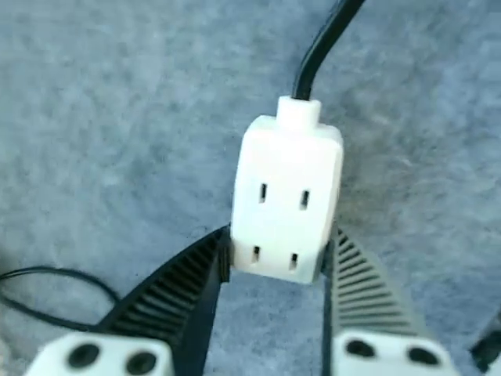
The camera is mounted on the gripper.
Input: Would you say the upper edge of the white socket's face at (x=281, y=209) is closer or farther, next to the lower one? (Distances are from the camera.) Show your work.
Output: Normal (right, down, forward): (-0.25, 0.32, -0.92)
Result: Closer
